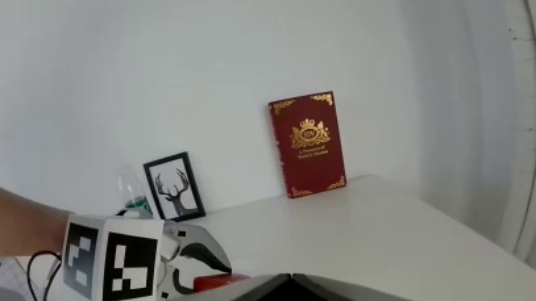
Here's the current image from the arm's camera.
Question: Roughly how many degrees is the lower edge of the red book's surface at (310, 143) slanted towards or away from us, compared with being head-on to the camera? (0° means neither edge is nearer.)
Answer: Away from us by 4°

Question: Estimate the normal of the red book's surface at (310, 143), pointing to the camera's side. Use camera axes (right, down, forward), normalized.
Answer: (-0.05, 0.11, -0.99)

